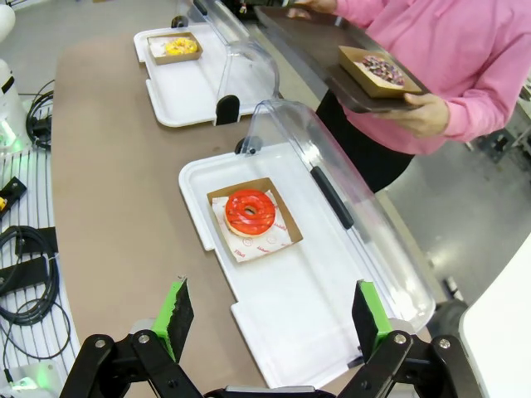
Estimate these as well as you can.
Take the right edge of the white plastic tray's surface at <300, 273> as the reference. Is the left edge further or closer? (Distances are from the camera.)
Closer
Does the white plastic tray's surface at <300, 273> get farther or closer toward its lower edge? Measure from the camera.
Closer
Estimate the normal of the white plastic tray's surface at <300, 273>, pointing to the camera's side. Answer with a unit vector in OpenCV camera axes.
[0.25, -0.52, -0.81]
